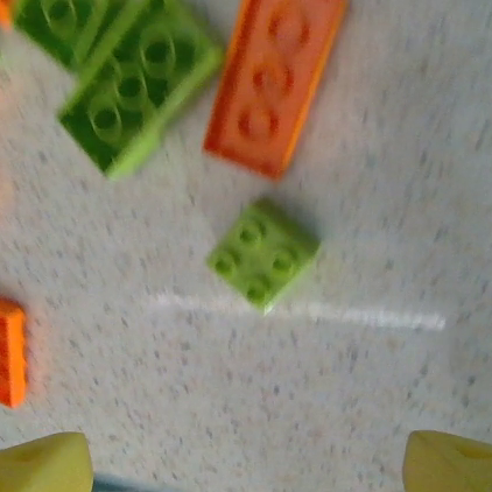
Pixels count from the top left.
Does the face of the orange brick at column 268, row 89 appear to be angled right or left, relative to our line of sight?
left
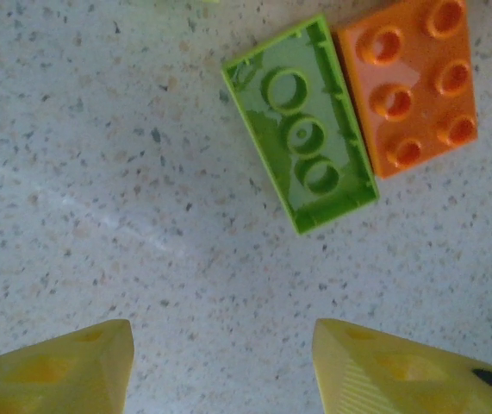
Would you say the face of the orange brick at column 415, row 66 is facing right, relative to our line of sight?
yes
